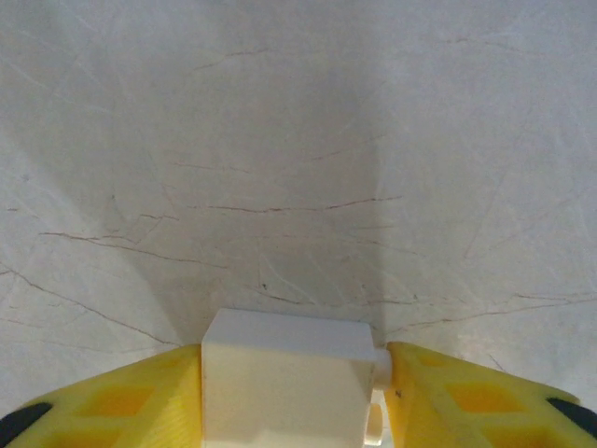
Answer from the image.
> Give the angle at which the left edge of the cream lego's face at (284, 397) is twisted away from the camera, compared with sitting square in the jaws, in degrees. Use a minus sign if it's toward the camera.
3
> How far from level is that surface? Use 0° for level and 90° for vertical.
4 deg.
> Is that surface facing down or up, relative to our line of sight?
Down.
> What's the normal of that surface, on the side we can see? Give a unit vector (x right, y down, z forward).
(-0.04, 0.21, -0.98)
